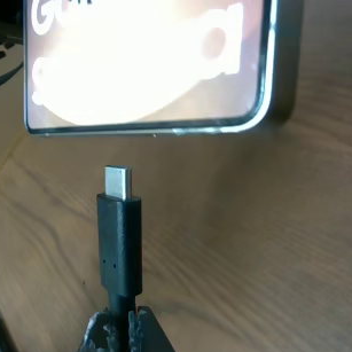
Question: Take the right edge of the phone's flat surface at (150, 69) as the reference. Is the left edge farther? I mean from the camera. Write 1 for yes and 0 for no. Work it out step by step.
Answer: Normal (right, down, forward): x=-0.62, y=0.01, z=-0.79
Result: 1

